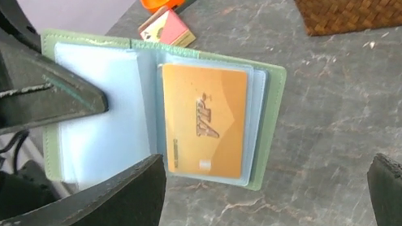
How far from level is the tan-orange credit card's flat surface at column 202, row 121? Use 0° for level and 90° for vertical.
65 degrees
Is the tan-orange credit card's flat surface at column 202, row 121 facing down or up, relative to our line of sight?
down
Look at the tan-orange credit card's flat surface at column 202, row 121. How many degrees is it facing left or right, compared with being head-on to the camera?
8 degrees left
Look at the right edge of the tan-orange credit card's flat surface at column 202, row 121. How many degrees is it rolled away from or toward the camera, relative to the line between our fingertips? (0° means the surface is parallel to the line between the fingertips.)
3 degrees away
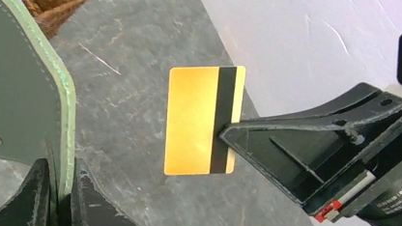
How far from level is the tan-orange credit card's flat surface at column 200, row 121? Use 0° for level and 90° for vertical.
62 degrees
